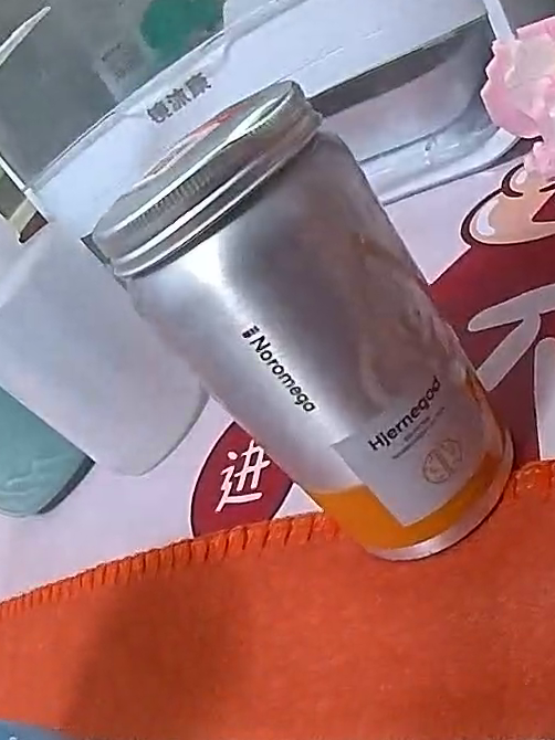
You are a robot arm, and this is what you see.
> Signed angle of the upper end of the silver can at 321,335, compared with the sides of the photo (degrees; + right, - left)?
-33
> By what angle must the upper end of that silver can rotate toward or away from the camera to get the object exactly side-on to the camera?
turn it away from the camera by 28°
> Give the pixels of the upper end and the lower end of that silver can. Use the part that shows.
194,130 and 462,540
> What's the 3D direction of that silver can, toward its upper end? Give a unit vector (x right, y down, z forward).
(-0.56, -0.72, -0.41)
